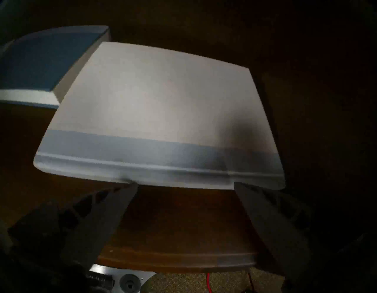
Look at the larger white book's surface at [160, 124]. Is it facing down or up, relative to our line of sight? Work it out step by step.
Normal (right, down, forward): [0.23, -0.44, -0.87]
Result: Up
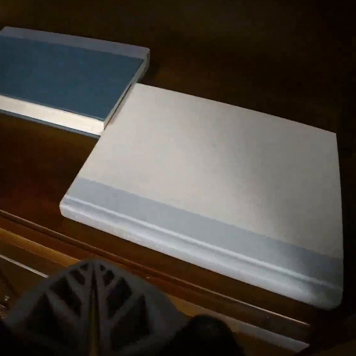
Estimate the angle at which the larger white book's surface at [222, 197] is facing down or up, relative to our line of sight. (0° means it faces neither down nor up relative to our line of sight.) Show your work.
Normal (right, down, forward): [0.15, -0.62, -0.77]
Result: Up by 36°
